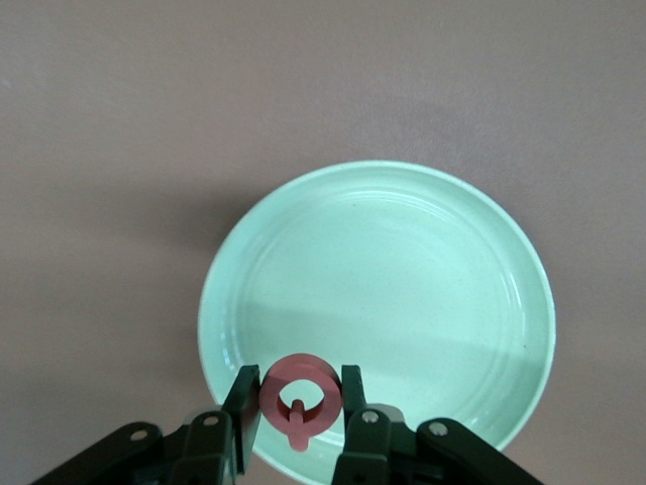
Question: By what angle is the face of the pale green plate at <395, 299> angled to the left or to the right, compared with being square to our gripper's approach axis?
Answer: To the left by 4 degrees

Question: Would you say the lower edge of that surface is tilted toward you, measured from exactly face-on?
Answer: Nope

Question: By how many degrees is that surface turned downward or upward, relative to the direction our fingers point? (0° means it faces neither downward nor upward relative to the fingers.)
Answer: Downward by 2 degrees

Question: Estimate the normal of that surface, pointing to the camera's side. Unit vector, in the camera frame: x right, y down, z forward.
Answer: (-0.06, 0.15, -0.99)

